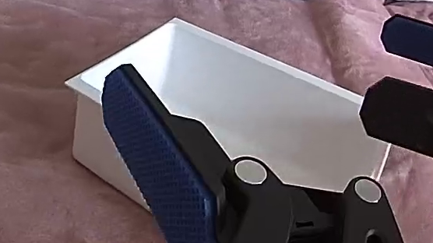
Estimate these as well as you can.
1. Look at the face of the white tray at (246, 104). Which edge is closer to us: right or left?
the right edge
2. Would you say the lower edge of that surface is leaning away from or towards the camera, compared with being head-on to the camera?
away from the camera
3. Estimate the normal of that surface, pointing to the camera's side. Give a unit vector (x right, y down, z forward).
x=-0.46, y=0.44, z=-0.77
